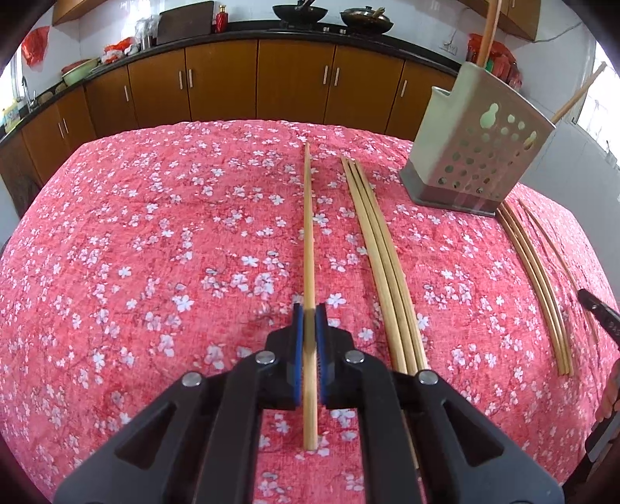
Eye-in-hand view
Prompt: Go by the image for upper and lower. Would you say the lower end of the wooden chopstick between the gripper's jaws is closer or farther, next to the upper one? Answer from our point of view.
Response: closer

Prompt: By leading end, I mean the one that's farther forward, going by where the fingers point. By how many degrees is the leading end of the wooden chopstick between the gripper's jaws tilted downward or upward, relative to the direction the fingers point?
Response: up by 37 degrees

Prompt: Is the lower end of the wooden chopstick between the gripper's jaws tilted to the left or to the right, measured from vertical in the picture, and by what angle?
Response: right by 1 degree

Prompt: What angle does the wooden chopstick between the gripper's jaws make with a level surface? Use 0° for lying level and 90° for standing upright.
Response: 1 degree

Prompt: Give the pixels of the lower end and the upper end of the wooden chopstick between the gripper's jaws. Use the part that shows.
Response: (311, 451) and (307, 142)

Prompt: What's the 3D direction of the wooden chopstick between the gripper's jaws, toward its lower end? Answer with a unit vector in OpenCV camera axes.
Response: [0.01, 0.79, -0.61]

